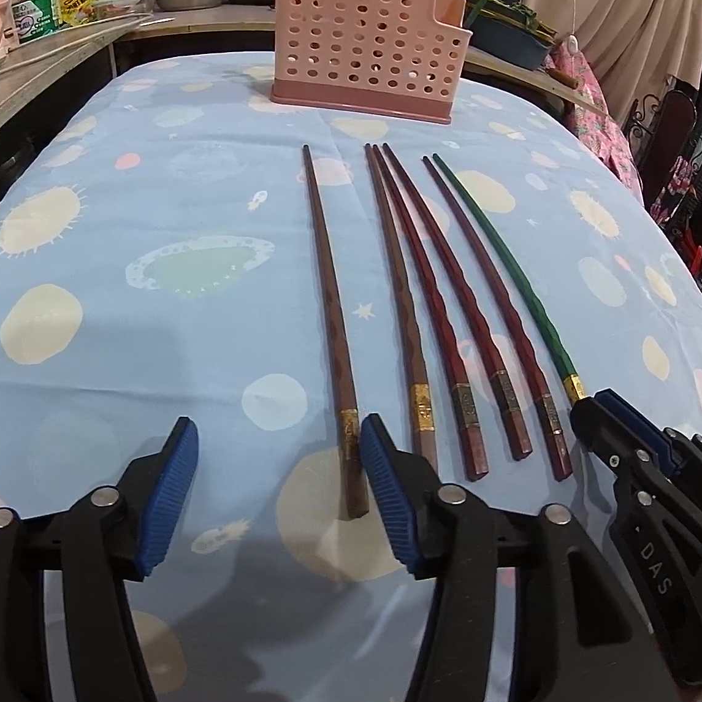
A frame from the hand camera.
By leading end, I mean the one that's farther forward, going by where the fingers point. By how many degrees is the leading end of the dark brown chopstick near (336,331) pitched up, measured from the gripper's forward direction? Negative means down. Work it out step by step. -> Ends: upper (305,145); lower (356,518)
Axis, lower to upper (right, down, forward): x=-0.13, y=-0.85, z=0.51
Fingers: x=-0.20, y=-0.33, z=0.92
Result: 39
